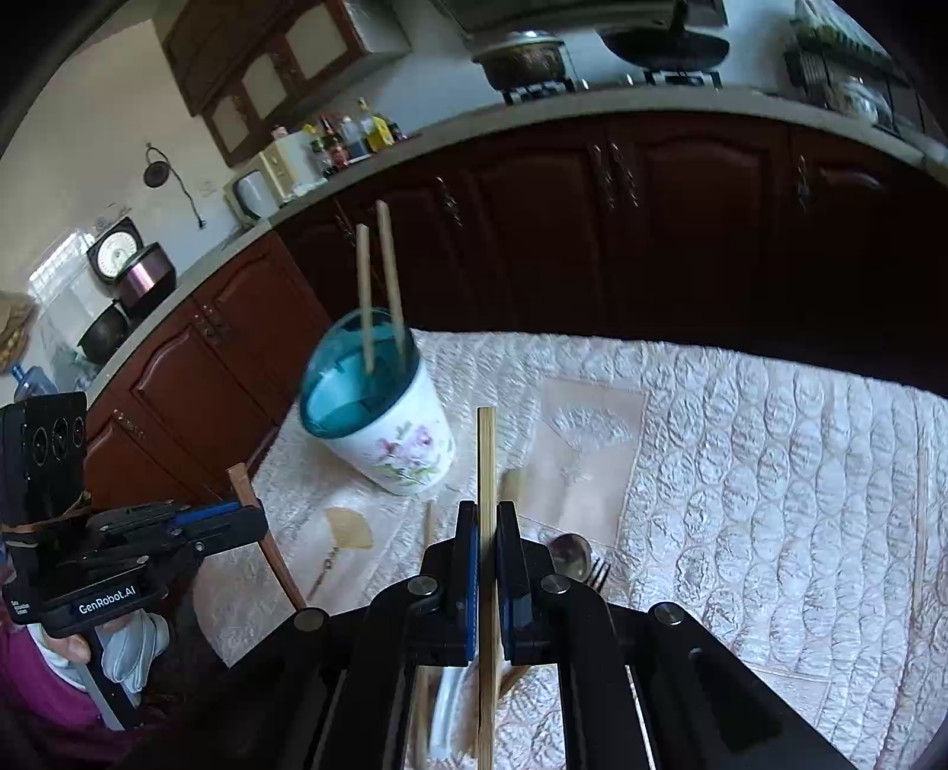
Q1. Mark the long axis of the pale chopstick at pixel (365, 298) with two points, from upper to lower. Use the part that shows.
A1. (362, 223) and (371, 374)

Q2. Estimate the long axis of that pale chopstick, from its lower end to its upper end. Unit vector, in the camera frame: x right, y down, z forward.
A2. [-0.01, -0.95, -0.30]

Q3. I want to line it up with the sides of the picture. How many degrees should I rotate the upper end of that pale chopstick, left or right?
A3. Turn it 3° right

